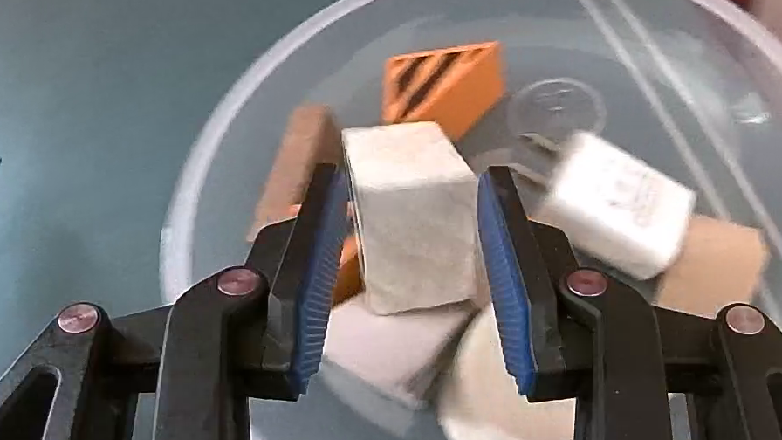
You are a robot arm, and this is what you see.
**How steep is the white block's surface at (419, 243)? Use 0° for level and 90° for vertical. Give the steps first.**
Normal (right, down, forward): (0.03, 0.64, -0.77)
Up: (-0.22, -0.48, -0.85)
Result: 70°

